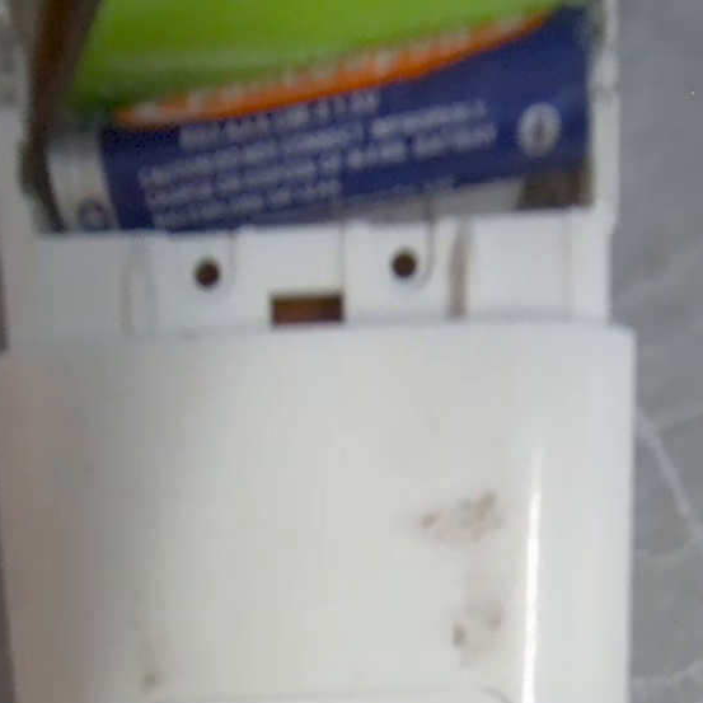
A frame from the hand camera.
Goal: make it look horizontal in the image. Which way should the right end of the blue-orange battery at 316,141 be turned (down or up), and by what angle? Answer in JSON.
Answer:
{"turn": "down", "degrees": 11}
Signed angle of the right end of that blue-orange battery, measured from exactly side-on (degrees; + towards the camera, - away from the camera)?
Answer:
-1
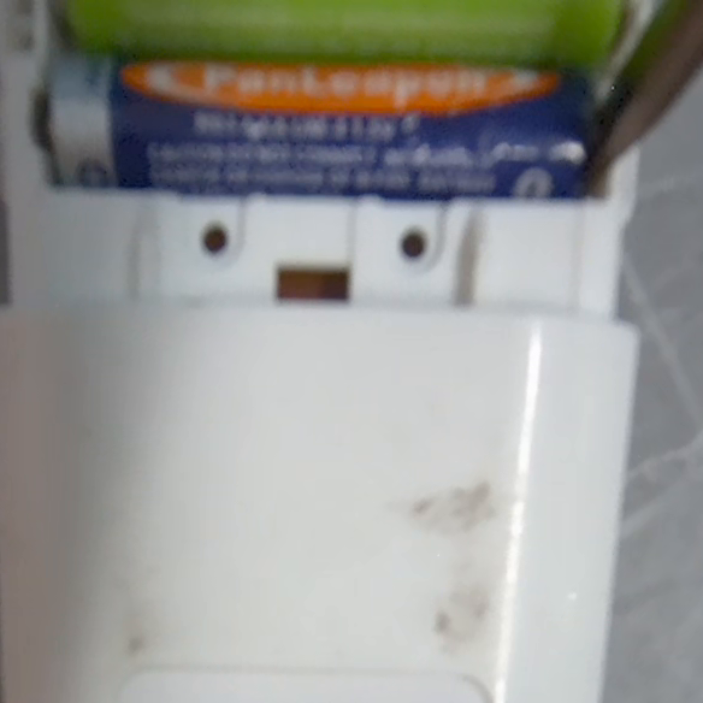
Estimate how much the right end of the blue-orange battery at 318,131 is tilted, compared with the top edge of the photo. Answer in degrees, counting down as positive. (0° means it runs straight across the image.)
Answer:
1
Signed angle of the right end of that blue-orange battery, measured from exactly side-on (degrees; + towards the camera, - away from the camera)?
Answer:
0
